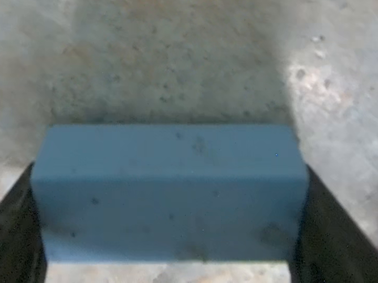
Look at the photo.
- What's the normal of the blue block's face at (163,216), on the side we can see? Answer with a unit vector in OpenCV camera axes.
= [0.03, 0.66, -0.75]
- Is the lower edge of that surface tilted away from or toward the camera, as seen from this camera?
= Away.
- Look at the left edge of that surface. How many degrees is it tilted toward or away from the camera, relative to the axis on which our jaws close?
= Away by 1 deg.
